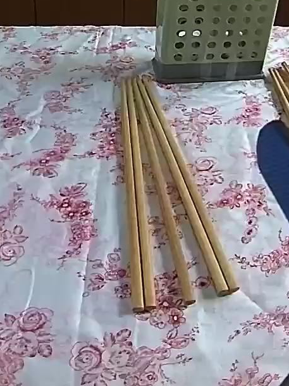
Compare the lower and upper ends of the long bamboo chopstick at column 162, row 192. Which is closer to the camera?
The lower end
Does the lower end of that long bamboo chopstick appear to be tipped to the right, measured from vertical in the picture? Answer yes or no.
Yes
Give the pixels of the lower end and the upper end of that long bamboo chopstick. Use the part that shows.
column 189, row 304 and column 133, row 78
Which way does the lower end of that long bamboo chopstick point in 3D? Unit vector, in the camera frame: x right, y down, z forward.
[0.15, 0.75, -0.65]
